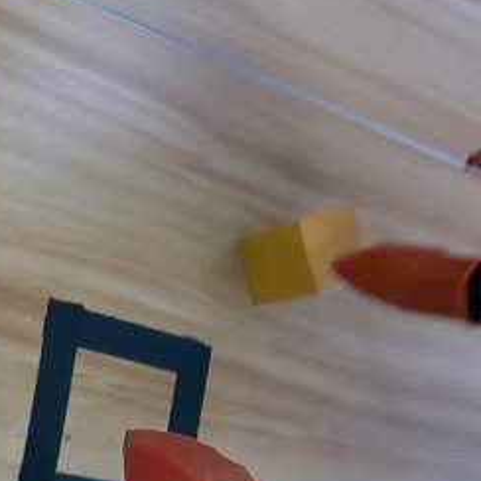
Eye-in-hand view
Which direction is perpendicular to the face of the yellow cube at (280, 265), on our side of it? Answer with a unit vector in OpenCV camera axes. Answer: [-0.65, 0.21, -0.73]
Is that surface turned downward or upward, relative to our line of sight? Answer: Down.
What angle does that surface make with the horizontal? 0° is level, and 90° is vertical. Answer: 90 degrees.
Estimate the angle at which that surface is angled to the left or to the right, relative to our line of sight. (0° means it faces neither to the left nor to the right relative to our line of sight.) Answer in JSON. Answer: {"direction": "left", "degrees": 40}
